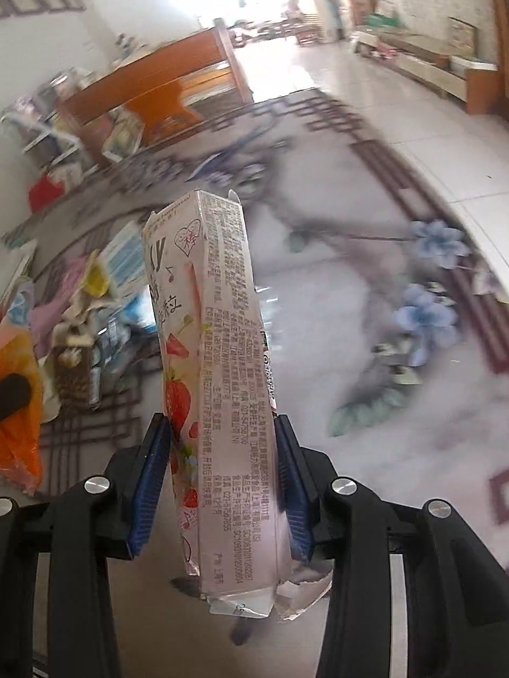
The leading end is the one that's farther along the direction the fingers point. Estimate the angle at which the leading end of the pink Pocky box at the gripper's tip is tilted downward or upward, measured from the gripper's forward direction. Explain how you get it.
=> Ends: upper (189, 191); lower (247, 619)
Axis, lower to upper (right, down, forward): x=-0.17, y=-0.94, z=0.30
Fingers: x=-0.10, y=-0.24, z=0.96
Result: up by 57°
